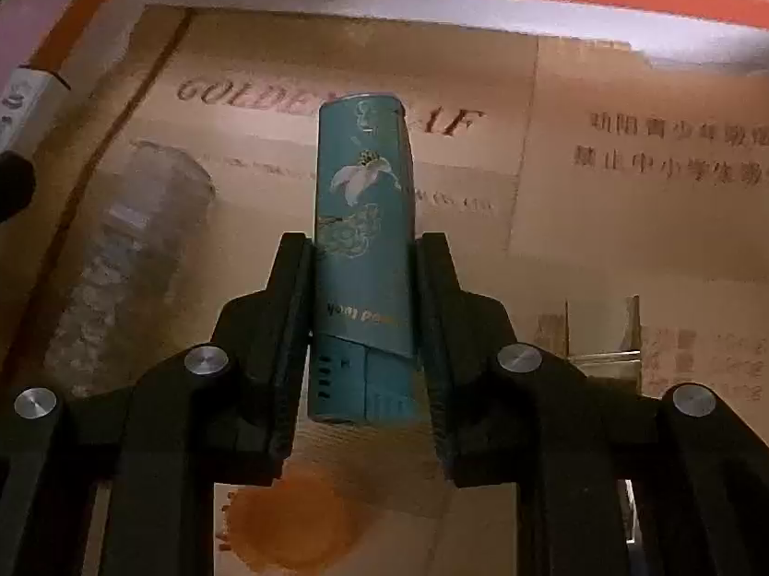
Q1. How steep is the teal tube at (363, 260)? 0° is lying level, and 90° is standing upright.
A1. 2°

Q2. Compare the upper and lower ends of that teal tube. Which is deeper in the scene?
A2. upper

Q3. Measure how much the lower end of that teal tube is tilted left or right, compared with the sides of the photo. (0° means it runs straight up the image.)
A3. 1° right

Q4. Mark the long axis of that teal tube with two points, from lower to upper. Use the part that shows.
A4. (366, 425) and (361, 95)

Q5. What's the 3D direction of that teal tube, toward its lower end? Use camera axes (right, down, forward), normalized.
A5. x=0.03, y=0.95, z=-0.31

